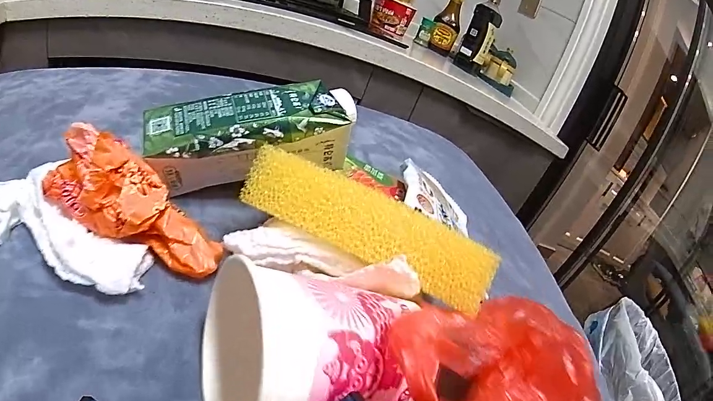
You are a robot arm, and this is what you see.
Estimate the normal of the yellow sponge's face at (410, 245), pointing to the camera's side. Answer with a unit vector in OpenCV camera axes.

x=0.07, y=-0.42, z=-0.90

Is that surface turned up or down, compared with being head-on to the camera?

Up.

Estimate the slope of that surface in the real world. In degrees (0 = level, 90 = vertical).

36 degrees.

